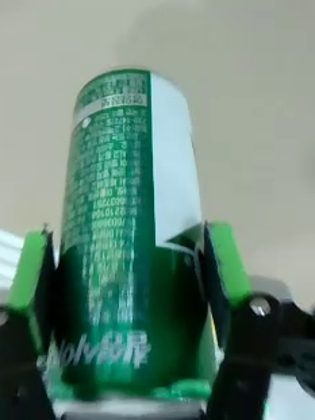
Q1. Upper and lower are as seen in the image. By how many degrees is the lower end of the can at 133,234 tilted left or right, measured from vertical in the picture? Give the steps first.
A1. Ends: lower 134,399; upper 132,69
Result: 0°

